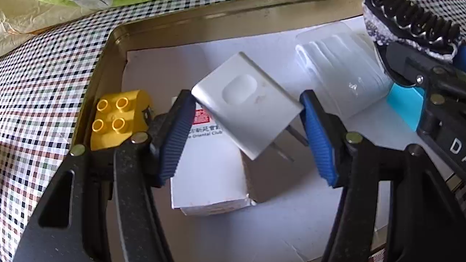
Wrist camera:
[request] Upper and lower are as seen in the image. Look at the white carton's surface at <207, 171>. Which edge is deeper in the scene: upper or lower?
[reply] Upper.
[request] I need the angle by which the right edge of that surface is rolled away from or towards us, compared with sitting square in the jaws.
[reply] 7 degrees towards.
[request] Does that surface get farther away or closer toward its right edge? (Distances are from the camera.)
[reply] Closer.
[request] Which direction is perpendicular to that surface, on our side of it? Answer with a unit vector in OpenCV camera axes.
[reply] [-0.16, -0.47, -0.87]
